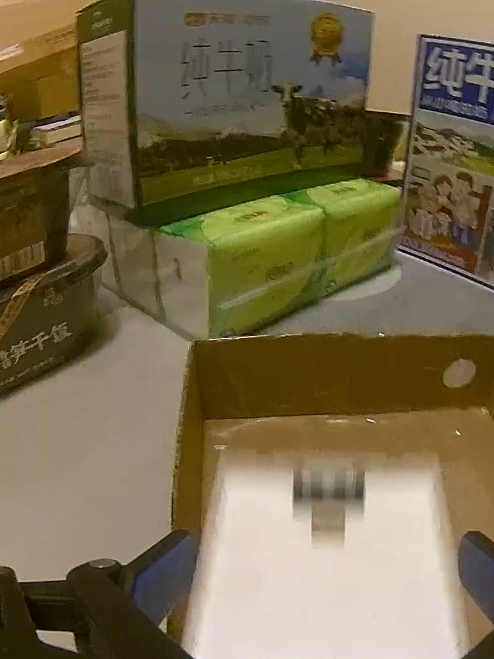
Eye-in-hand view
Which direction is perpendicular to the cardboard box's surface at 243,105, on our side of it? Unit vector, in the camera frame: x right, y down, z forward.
x=0.63, y=0.38, z=-0.68

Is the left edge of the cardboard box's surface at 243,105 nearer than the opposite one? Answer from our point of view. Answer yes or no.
Yes

